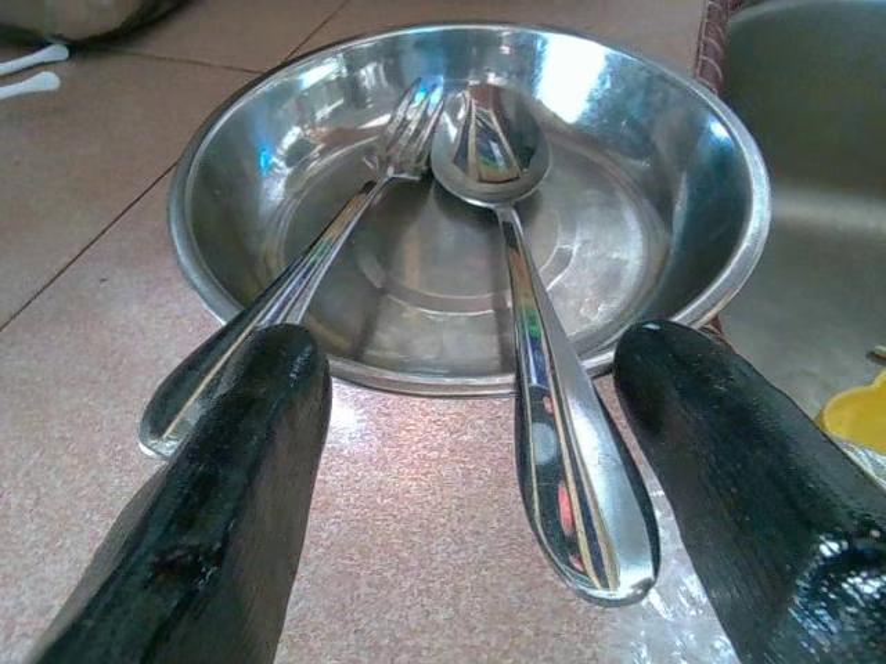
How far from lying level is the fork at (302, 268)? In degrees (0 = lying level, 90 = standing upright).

15 degrees

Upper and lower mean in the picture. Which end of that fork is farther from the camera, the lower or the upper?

the upper end

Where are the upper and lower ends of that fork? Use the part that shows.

(455, 101) and (139, 448)

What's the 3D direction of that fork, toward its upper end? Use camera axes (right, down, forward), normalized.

(0.28, -0.60, 0.74)

